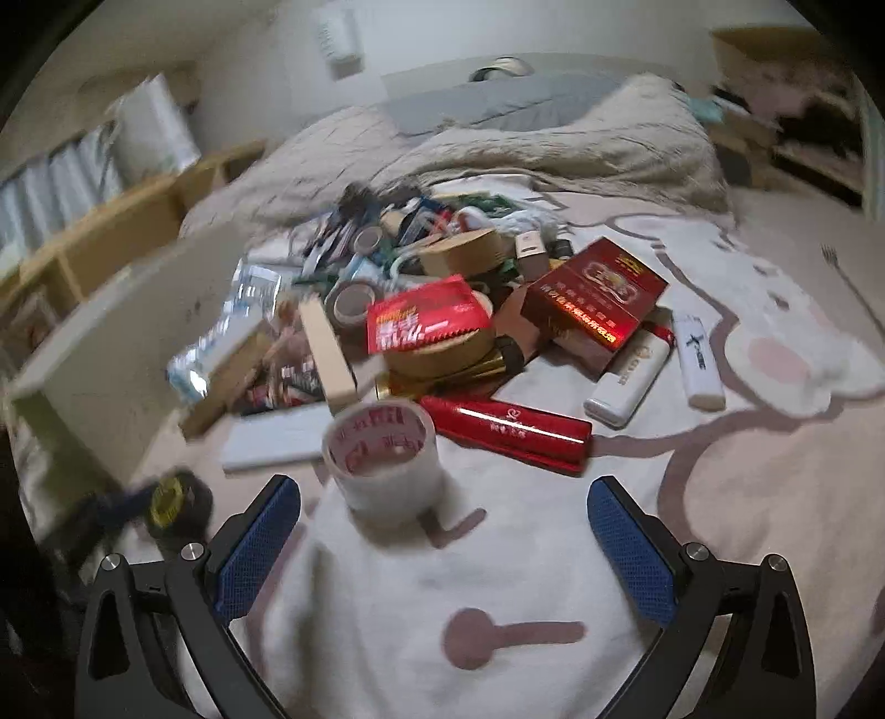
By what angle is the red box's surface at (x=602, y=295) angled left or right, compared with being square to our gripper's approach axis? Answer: right by 3°
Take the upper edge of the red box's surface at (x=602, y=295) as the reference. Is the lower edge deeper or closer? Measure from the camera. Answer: closer
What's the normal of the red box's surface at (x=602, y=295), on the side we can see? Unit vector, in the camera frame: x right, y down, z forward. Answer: (0.03, -0.56, -0.83)
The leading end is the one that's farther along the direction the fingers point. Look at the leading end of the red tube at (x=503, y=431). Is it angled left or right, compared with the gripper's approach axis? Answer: left
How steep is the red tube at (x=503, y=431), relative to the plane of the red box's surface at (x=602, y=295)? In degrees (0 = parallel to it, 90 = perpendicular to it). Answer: 22°
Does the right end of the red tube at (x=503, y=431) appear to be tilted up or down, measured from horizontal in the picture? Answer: down
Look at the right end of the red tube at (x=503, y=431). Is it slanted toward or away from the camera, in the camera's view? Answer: toward
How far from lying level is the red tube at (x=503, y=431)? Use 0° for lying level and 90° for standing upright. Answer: 2°
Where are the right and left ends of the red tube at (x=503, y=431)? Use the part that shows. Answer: (x=590, y=454) and (x=416, y=407)
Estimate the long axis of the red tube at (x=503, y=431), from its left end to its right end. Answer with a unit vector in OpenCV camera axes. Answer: (0.84, 0.15, -0.53)
